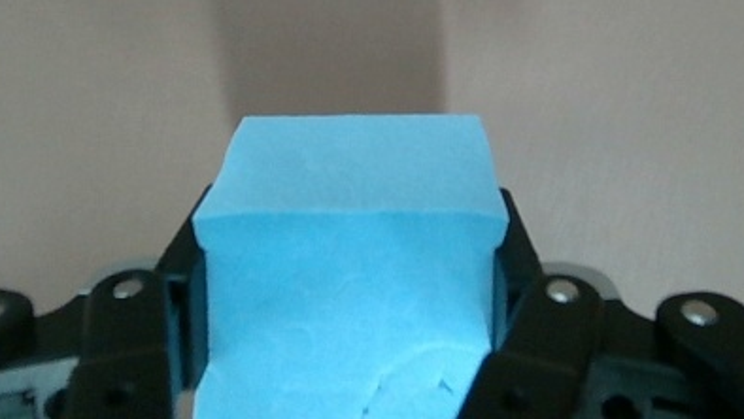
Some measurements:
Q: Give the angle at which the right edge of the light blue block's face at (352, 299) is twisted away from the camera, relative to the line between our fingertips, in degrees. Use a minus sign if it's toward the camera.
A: 1
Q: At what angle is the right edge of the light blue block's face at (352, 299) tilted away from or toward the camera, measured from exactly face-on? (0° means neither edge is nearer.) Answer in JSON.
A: {"direction": "toward", "degrees": 3}
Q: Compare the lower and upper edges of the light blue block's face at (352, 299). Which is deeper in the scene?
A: lower
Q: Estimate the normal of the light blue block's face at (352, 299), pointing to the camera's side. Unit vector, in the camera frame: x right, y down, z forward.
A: x=-0.03, y=0.30, z=-0.95
